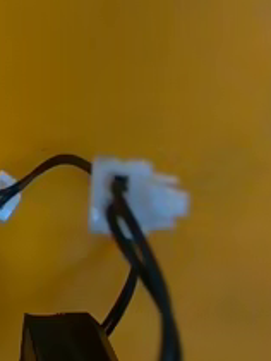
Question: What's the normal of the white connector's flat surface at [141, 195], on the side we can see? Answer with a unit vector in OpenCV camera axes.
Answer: [0.33, 0.53, -0.78]

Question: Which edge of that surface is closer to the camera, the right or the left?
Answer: Left

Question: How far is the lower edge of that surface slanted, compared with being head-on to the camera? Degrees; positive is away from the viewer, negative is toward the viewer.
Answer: 36

